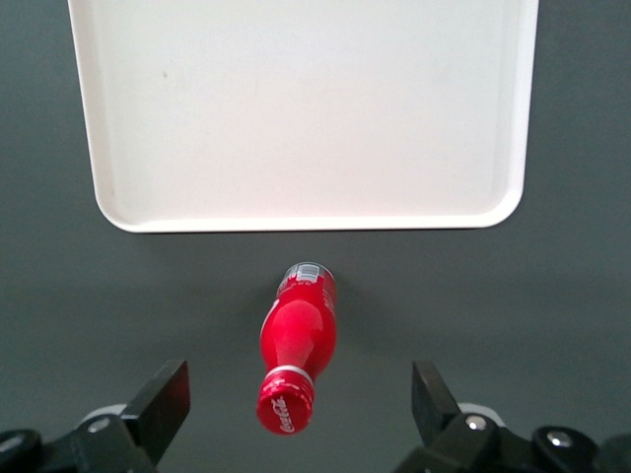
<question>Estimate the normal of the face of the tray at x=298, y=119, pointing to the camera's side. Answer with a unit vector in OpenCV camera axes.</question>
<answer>(-0.02, 0.20, -0.98)</answer>
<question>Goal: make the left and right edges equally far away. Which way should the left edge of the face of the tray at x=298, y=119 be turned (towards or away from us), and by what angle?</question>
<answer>turn it towards us by 4°</answer>
